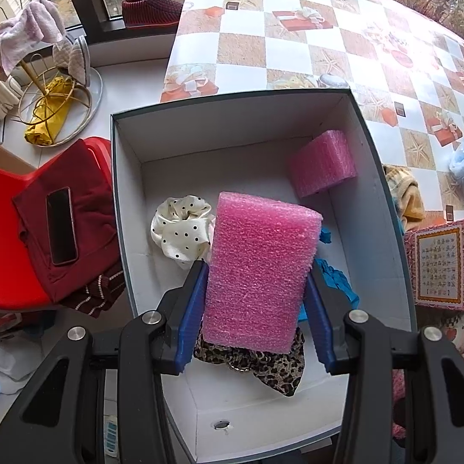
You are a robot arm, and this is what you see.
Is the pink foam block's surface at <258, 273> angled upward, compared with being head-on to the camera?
No.
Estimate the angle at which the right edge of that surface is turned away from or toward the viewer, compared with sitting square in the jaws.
0 deg.
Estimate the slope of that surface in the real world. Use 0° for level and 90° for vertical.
17 deg.
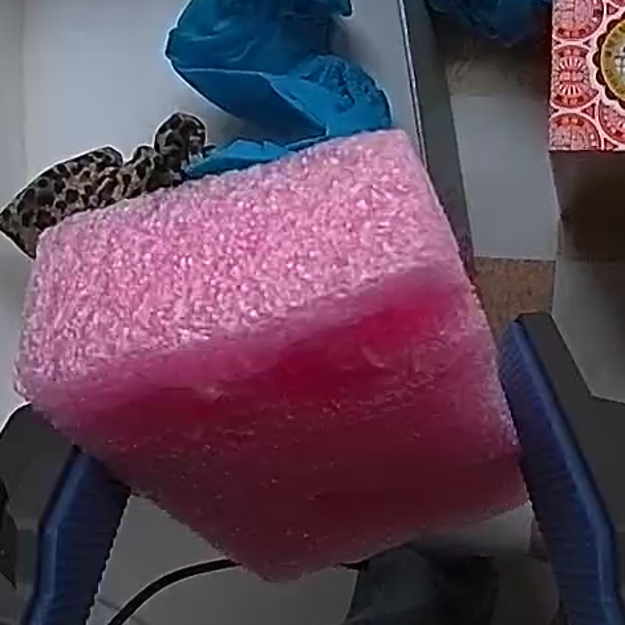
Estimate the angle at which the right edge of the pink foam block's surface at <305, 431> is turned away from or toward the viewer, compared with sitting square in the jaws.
Away by 11 deg.
